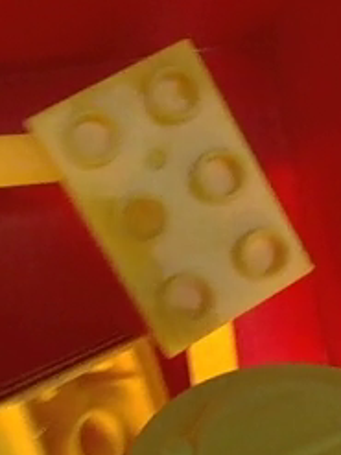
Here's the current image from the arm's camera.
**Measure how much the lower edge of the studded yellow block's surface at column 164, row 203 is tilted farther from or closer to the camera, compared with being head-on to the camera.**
Closer by 5°

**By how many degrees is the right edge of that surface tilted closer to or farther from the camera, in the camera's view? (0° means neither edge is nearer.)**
Farther by 5°

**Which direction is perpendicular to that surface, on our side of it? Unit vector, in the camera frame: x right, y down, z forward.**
[0.10, -0.05, -0.99]

